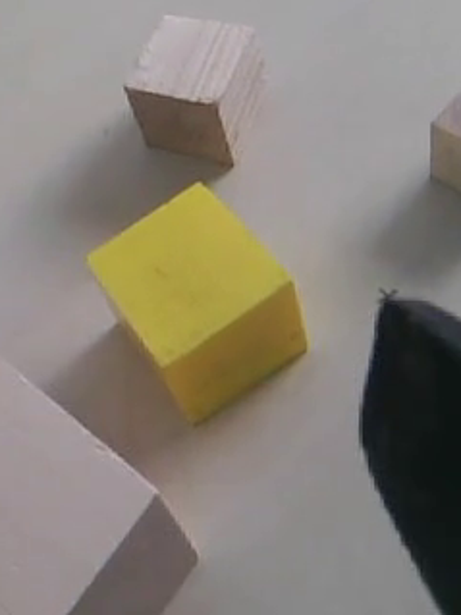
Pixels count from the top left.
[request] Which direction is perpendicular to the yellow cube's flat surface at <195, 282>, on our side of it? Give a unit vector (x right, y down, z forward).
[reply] x=-0.17, y=-0.45, z=-0.88
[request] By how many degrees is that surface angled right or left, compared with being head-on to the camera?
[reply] 13° left
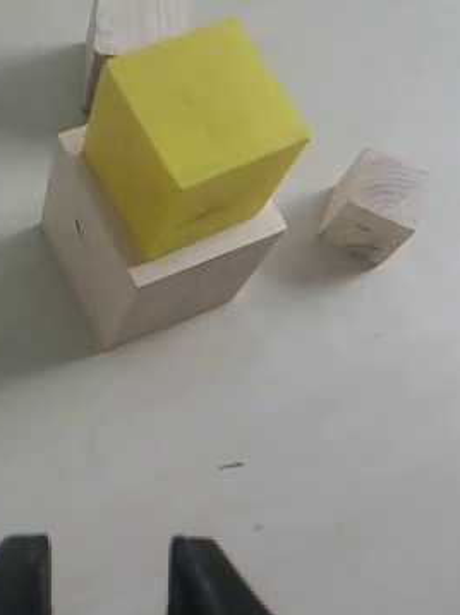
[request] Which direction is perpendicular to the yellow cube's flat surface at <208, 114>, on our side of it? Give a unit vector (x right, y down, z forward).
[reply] x=0.30, y=-0.34, z=-0.89
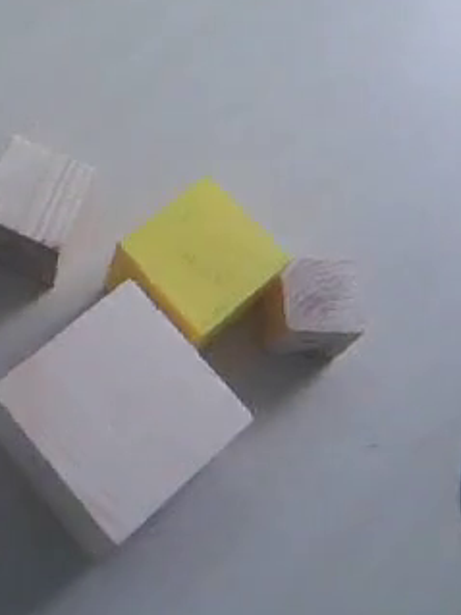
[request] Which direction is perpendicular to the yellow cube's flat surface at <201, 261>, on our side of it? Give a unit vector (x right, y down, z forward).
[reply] x=0.25, y=-0.31, z=-0.91
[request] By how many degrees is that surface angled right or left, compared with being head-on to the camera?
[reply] 14° right
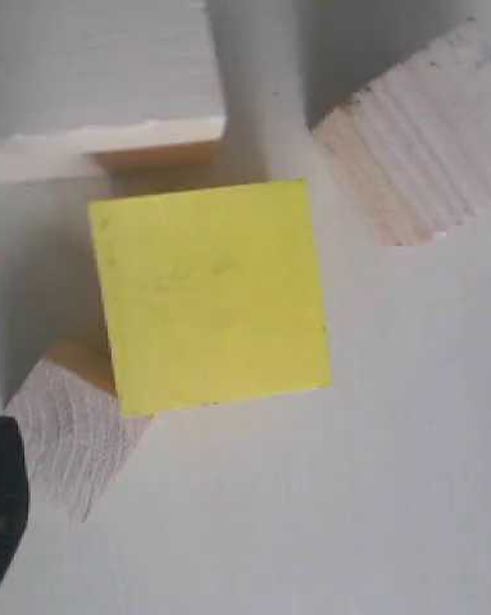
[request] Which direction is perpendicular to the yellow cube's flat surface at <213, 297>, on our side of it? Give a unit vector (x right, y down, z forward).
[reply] x=0.11, y=0.08, z=-0.99
